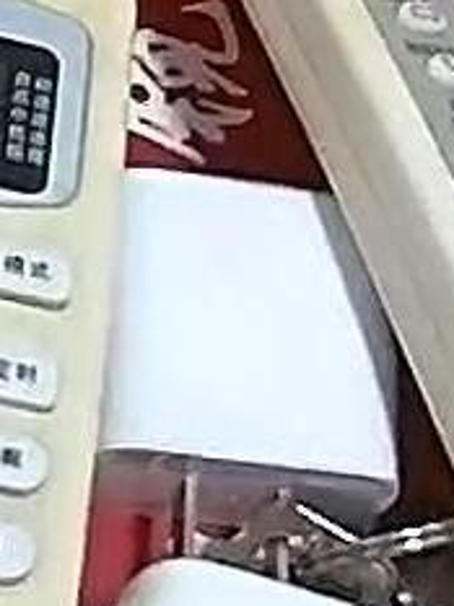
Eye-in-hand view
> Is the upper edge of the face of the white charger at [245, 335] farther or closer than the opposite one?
farther
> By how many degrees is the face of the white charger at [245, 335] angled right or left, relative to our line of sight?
right by 28 deg
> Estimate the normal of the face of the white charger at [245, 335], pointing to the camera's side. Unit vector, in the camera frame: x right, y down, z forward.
[0.41, -0.47, -0.78]
